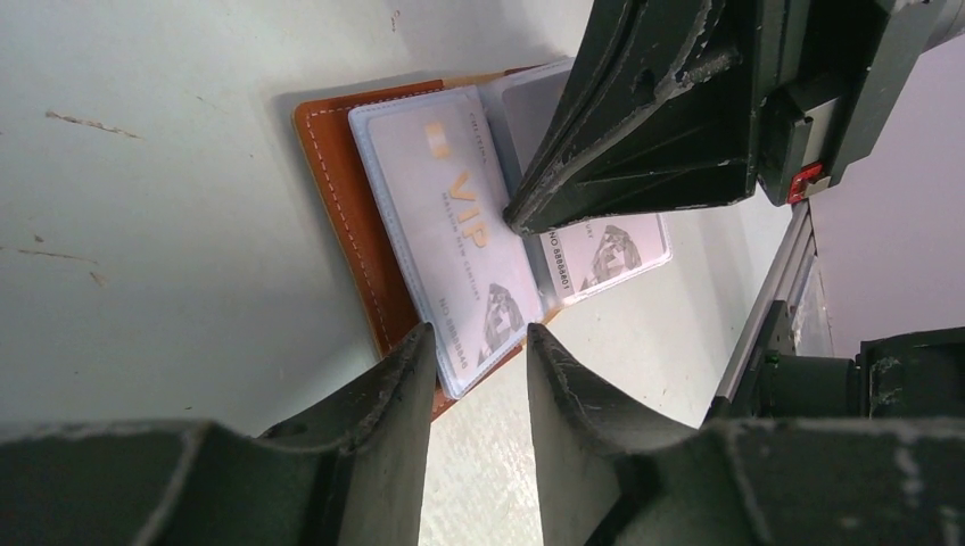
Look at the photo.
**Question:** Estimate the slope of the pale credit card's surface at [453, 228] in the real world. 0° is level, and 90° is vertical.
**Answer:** 1 degree

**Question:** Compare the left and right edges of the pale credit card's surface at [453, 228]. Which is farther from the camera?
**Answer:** Right

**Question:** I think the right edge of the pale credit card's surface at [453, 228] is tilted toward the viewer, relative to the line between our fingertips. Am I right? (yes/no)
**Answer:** No

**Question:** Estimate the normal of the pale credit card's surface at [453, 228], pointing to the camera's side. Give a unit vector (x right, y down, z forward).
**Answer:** (0.70, -0.05, -0.71)

